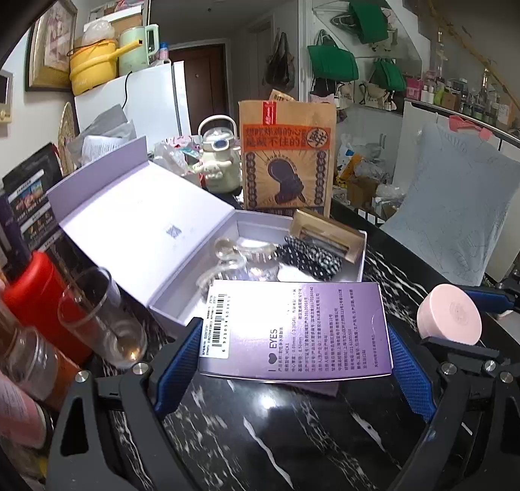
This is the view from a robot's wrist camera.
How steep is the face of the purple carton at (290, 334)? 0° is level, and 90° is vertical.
13°
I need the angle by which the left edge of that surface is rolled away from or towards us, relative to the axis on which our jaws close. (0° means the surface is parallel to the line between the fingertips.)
0°
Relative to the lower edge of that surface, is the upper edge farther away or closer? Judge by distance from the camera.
farther away
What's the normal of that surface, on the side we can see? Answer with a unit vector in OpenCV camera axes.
(-0.10, -0.61, -0.78)
